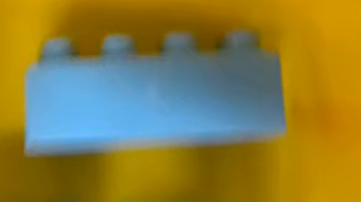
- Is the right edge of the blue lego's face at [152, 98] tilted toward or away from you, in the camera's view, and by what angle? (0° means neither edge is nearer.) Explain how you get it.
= Normal (right, down, forward): (0.08, -0.03, -1.00)
Result: 2 deg away.
